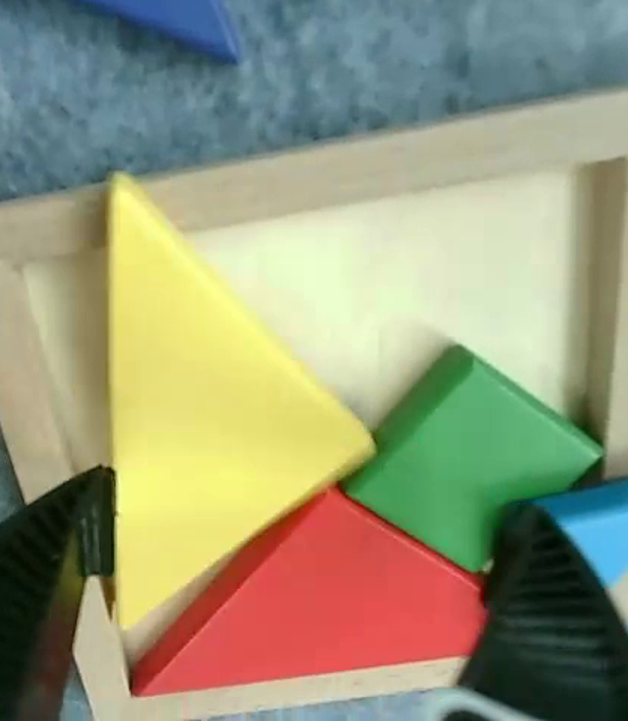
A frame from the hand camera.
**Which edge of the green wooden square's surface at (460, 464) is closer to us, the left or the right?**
Left.

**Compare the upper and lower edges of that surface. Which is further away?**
Lower.

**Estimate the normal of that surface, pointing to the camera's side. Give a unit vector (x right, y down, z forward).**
x=0.25, y=0.34, z=-0.91

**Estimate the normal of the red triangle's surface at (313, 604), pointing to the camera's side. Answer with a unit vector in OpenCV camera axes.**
x=0.22, y=0.39, z=-0.89

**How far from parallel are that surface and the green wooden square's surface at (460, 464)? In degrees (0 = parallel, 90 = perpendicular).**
4 degrees.

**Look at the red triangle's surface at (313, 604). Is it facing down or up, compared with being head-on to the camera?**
Down.

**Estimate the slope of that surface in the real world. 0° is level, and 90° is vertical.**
3 degrees.

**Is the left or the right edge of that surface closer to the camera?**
Left.

